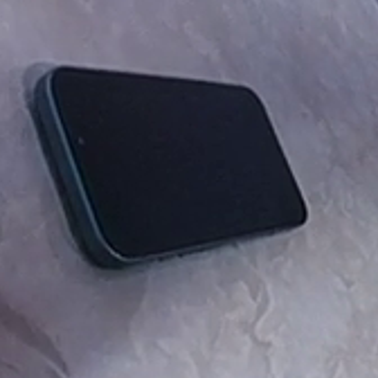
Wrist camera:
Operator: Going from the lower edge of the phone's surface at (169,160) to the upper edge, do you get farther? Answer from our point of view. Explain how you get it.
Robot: Normal (right, down, forward): [0.73, -0.42, -0.53]
Result: Yes
